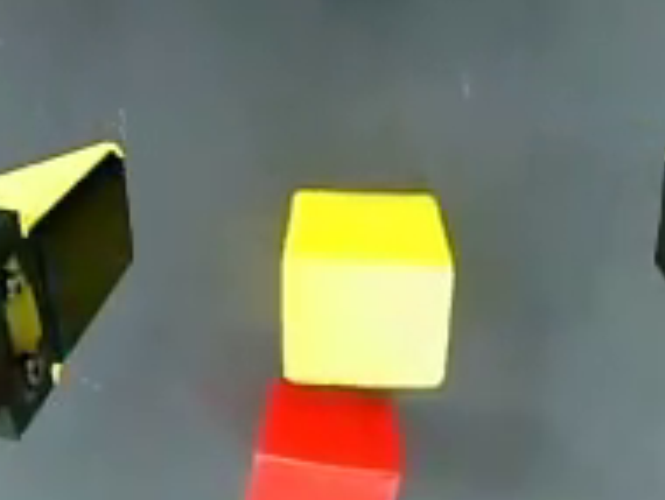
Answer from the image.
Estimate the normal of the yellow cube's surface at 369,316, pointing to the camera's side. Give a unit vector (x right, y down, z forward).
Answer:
[-0.04, 0.48, -0.88]
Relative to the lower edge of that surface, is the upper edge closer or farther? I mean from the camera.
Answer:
closer
